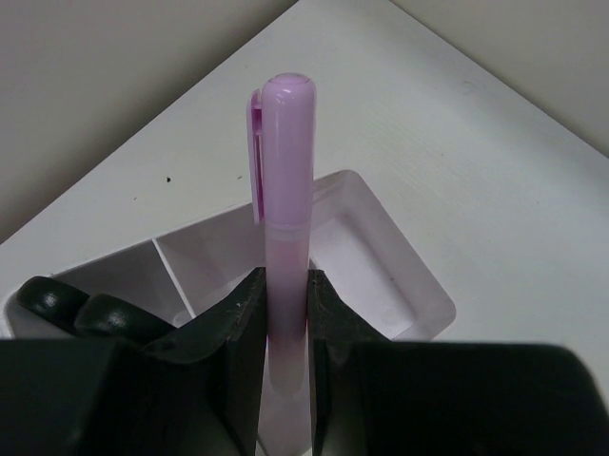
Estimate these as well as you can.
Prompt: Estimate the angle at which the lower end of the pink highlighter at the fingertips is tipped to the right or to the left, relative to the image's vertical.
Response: 1 degree right

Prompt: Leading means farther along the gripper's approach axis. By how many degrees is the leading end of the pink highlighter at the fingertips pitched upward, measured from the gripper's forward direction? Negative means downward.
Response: 74

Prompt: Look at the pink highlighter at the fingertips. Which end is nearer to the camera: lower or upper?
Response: upper

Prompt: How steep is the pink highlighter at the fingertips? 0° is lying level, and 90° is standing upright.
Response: 50 degrees

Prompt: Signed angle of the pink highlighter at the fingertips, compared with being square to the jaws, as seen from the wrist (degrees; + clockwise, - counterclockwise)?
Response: 0

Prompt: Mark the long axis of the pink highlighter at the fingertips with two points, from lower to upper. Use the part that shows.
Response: (288, 394) and (282, 73)

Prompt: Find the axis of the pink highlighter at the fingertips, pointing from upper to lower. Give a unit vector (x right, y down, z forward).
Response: [-0.01, 0.83, 0.56]

